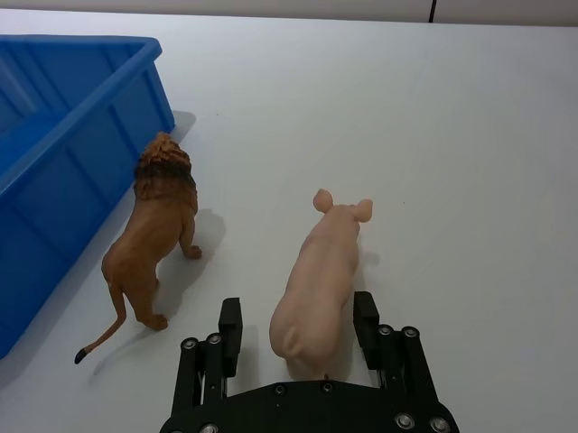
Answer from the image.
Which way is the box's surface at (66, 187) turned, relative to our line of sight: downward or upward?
down
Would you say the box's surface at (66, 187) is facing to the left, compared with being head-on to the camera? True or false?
false
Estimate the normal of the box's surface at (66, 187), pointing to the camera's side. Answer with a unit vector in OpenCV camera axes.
x=0.97, y=0.19, z=-0.14
